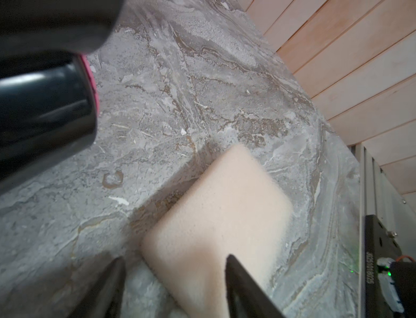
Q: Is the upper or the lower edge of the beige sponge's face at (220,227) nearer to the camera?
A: The lower edge
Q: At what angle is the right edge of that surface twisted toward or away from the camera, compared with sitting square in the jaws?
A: 26° away from the camera
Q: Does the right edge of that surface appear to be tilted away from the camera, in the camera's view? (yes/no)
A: Yes
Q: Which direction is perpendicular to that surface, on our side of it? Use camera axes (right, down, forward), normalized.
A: (0.58, -0.40, -0.71)
